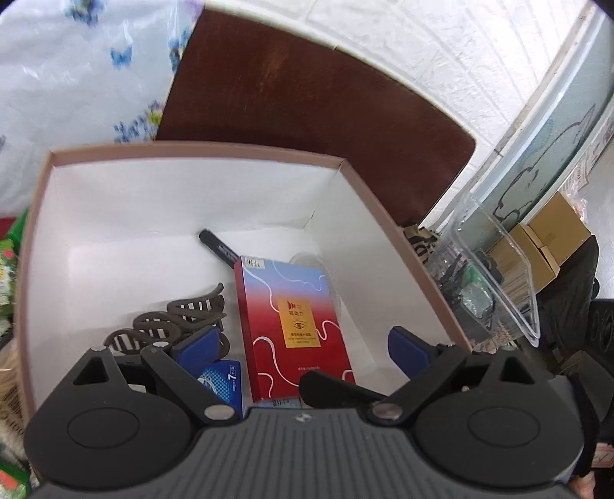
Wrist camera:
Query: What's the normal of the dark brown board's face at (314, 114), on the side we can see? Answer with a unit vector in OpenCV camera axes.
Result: x=0.41, y=0.73, z=-0.54
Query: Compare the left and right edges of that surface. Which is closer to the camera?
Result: left
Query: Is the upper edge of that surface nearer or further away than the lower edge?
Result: nearer
